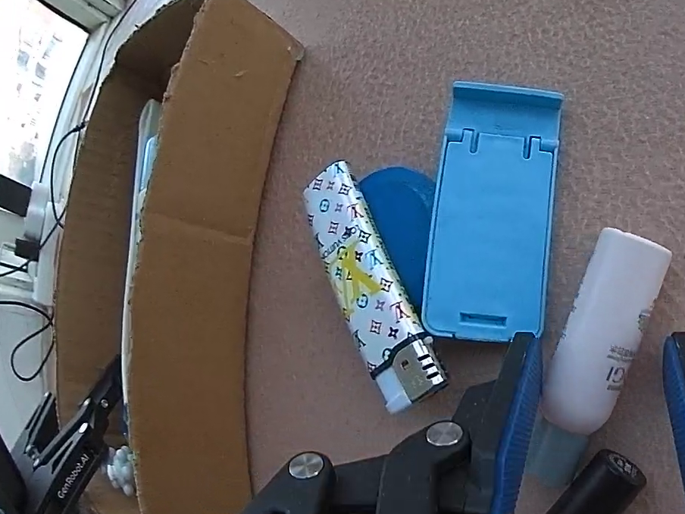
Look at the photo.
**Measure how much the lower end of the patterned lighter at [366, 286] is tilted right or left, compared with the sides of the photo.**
right by 24°

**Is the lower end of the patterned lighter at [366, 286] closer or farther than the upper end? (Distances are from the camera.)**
closer

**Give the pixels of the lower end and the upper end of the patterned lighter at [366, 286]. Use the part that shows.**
[423, 399] and [320, 168]

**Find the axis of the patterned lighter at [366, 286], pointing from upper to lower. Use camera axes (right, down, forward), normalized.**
x=0.35, y=0.83, z=-0.42

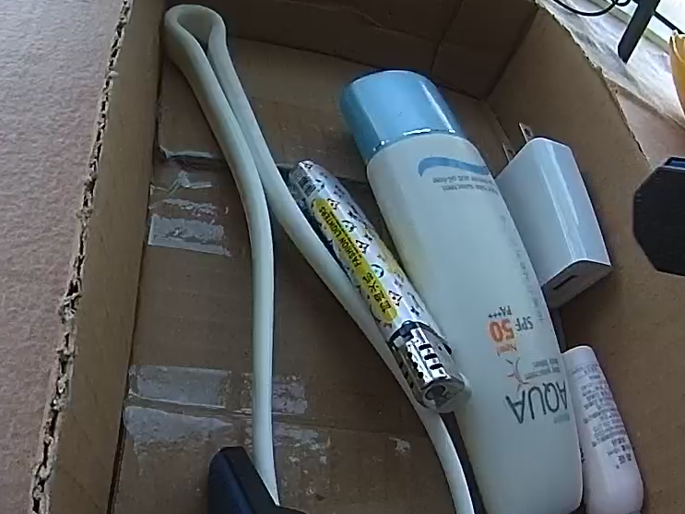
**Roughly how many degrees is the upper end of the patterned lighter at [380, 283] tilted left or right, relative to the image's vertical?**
left by 31°

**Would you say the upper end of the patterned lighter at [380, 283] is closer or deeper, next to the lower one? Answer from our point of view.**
deeper

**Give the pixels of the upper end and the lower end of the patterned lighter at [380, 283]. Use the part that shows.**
[299, 161] and [450, 410]

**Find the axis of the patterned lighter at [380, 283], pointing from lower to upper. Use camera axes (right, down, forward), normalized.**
x=-0.43, y=-0.68, z=0.60

